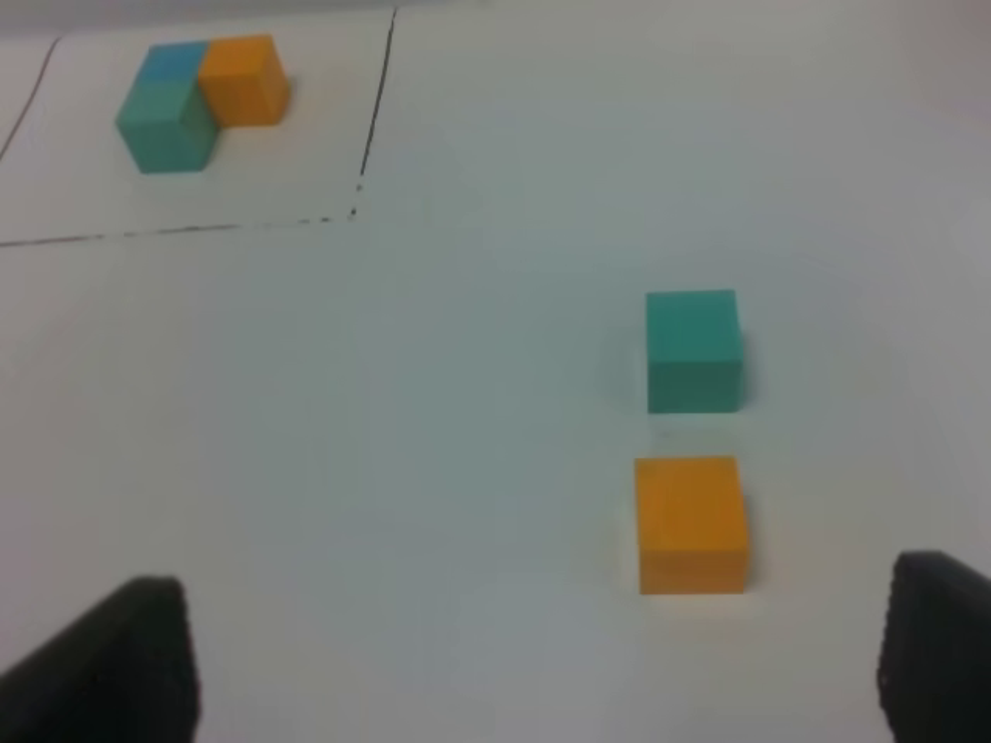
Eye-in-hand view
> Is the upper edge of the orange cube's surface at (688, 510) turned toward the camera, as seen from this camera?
No
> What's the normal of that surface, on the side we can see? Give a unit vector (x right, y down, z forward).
[-0.12, -0.57, -0.81]
